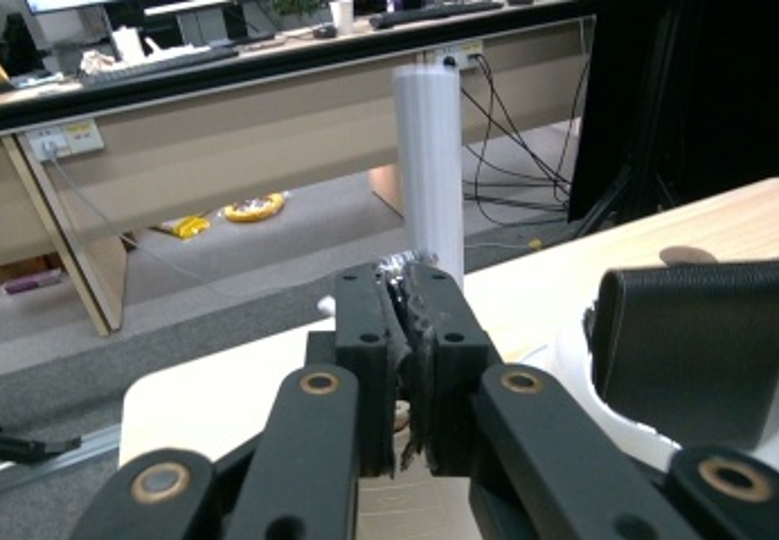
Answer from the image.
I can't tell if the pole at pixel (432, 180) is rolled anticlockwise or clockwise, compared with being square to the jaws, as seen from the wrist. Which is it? anticlockwise
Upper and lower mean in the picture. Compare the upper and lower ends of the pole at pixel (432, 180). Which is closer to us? upper
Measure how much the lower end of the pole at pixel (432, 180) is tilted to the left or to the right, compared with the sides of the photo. 4° right
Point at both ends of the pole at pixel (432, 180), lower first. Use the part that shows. (440, 287) and (424, 65)
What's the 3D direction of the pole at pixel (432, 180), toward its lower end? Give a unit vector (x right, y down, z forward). [0.11, 0.89, 0.45]
